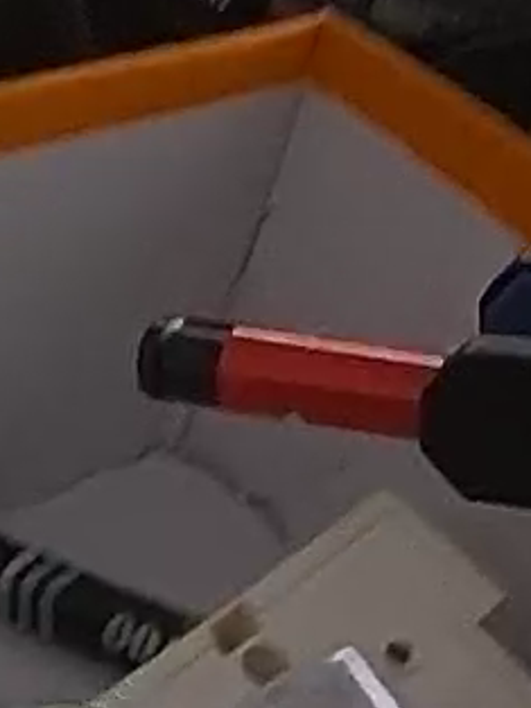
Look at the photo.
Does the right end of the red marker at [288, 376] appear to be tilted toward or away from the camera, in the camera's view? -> Toward the camera.
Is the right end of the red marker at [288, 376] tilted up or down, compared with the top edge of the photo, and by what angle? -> 9° down.
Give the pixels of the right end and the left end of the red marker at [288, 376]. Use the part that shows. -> [436, 401] and [138, 351]
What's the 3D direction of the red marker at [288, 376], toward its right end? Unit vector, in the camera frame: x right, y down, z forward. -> [0.92, 0.15, -0.37]
